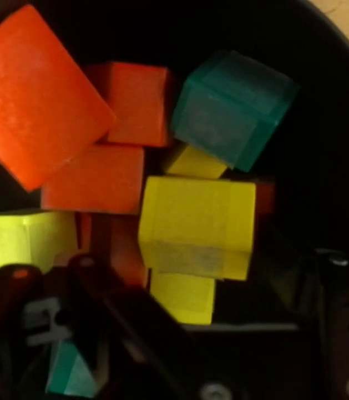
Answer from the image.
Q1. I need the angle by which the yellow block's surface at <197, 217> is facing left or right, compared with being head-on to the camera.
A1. 5° right.

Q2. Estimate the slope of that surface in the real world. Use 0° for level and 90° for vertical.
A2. 33°.

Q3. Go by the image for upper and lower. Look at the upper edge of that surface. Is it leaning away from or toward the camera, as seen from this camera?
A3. Away from the camera.

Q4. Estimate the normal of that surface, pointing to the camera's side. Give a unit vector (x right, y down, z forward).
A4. [0.03, -0.27, -0.96]

